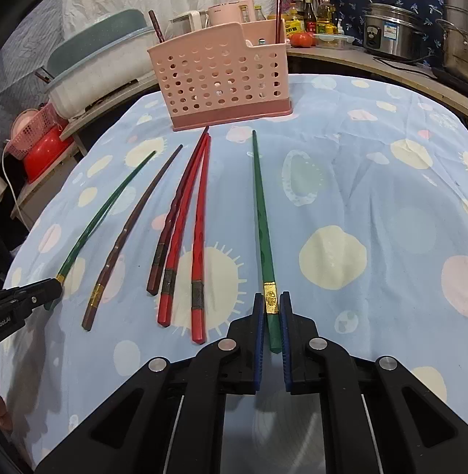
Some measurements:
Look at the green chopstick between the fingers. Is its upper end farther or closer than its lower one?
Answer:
Farther
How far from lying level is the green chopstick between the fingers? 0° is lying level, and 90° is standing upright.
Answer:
2°
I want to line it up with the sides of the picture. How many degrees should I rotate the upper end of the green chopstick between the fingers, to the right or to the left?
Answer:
Turn it right by 6°
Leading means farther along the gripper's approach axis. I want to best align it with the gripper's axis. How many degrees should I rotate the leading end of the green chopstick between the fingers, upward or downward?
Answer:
Turn it down by 38°
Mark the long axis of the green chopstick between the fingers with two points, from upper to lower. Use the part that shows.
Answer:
(253, 130) and (277, 353)
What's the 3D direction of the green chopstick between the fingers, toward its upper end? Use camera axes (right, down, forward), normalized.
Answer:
x=0.00, y=-0.77, z=0.63
